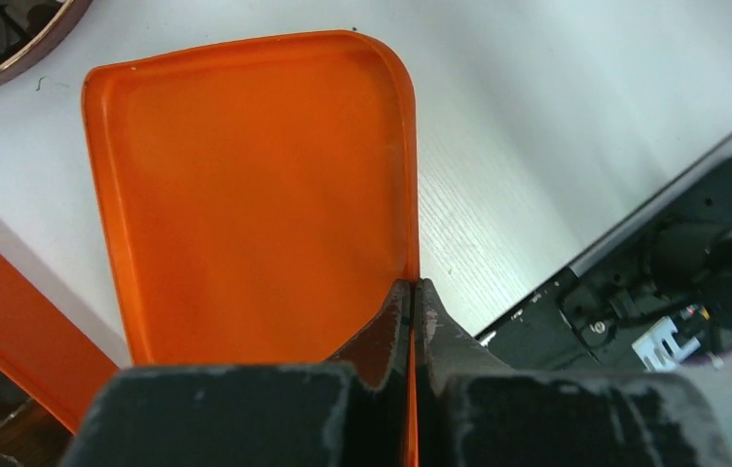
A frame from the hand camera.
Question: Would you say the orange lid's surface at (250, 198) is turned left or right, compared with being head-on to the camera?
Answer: Left.

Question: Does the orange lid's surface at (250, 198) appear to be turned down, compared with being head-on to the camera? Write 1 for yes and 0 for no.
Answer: 1

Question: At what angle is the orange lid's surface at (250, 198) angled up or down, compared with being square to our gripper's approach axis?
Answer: 39 deg up.

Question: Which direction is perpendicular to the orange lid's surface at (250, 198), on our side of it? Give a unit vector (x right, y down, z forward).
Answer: [-0.46, 0.19, -0.87]

